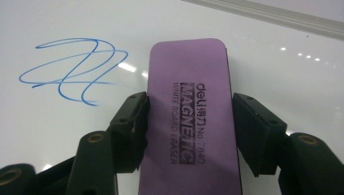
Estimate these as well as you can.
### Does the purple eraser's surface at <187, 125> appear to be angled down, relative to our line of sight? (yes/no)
No

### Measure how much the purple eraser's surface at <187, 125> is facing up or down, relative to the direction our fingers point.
Up by 36 degrees

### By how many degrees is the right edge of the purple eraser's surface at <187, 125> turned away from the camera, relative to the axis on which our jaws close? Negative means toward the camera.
-7

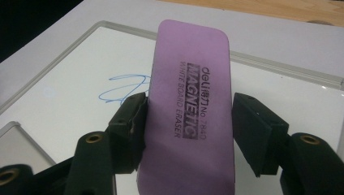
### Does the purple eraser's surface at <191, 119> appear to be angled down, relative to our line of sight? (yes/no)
No

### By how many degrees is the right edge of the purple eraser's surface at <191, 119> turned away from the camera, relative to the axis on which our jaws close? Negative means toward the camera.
3

